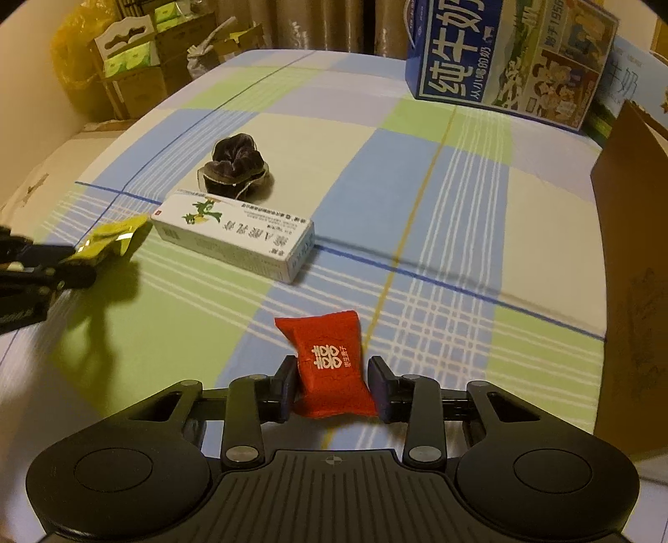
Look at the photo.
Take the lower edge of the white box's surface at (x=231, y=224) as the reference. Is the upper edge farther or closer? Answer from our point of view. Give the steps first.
Normal (right, down, forward): x=-0.01, y=-0.60, z=-0.80
Result: Farther
